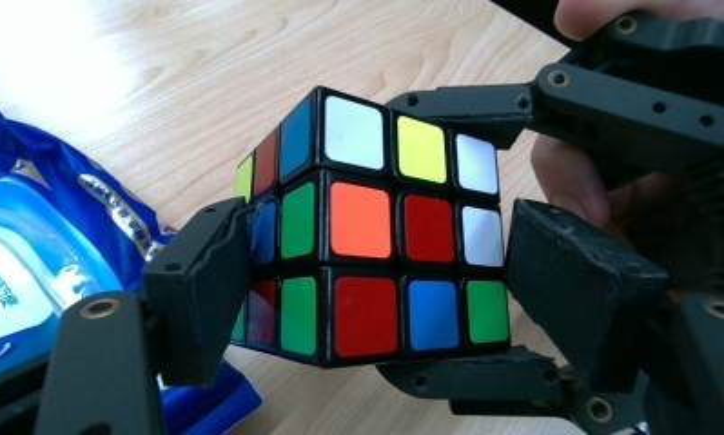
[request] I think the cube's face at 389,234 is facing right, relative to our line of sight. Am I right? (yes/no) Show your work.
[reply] Normal (right, down, forward): [0.51, -0.20, -0.83]
Result: Yes.
